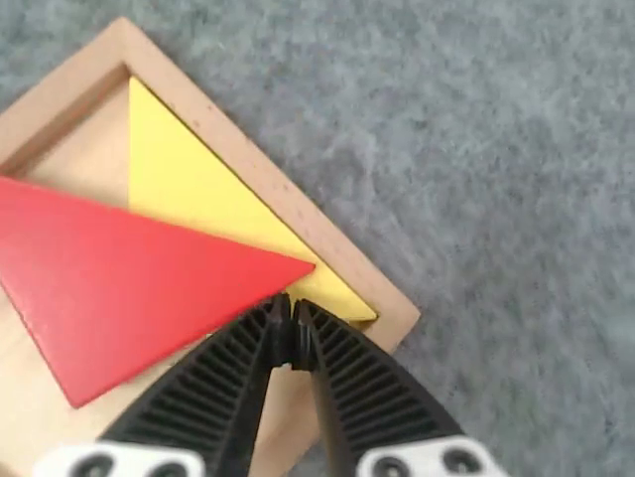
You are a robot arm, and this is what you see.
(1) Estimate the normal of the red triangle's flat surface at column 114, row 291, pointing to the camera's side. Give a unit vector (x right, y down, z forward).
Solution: x=0.20, y=-0.12, z=-0.97
